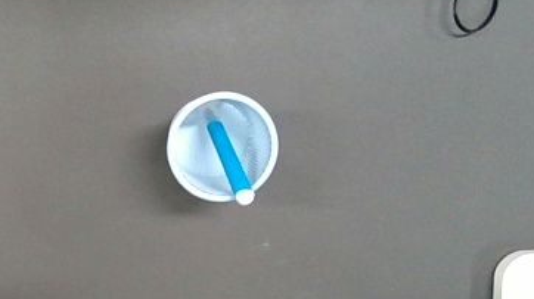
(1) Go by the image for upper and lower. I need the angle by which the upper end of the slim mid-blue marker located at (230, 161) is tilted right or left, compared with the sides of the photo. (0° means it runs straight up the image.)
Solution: 24° left
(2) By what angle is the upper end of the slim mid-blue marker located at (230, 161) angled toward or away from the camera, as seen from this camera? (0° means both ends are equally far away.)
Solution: 44° away from the camera
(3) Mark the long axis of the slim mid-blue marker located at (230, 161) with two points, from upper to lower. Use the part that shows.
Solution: (211, 119) and (249, 203)
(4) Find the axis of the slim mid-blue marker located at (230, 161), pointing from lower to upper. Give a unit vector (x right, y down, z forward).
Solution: [-0.33, -0.64, 0.69]
